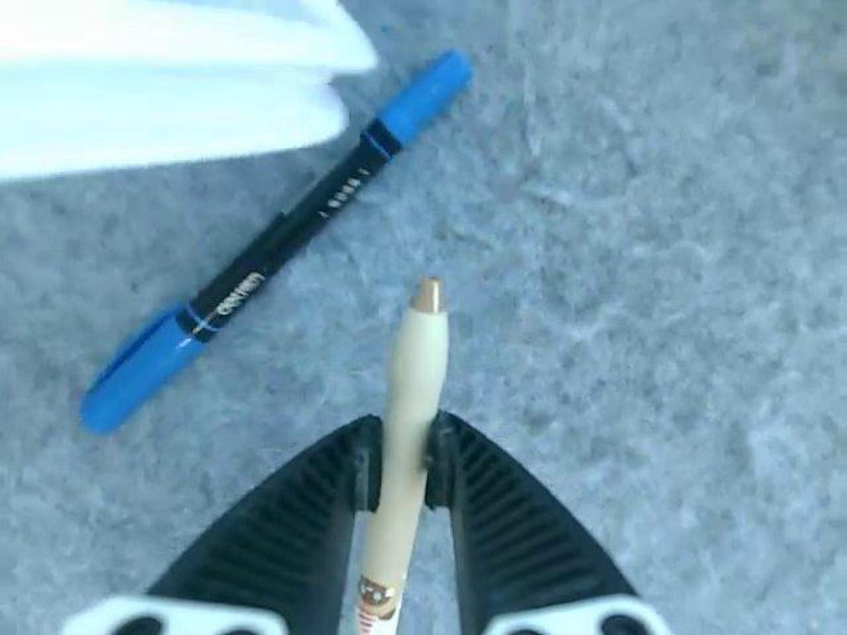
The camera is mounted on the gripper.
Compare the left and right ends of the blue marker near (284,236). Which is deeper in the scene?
left
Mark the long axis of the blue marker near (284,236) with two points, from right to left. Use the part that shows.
(466,60) and (86,426)
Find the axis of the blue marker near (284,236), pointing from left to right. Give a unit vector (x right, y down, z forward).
[0.74, -0.66, -0.16]
